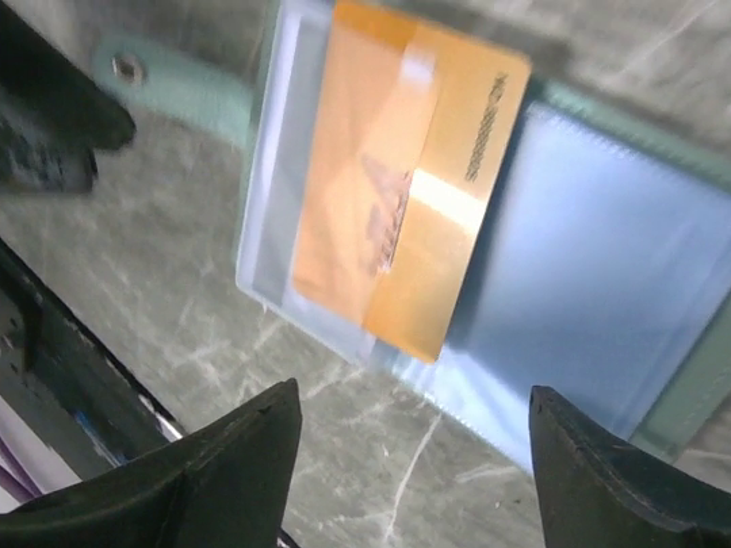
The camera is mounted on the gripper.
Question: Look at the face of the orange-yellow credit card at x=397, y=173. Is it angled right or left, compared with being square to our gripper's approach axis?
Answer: left

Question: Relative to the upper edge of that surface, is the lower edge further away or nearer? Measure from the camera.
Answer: further away

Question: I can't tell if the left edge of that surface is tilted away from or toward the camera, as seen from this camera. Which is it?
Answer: away

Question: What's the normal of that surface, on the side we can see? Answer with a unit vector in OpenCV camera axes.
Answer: x=-0.57, y=0.26, z=-0.78

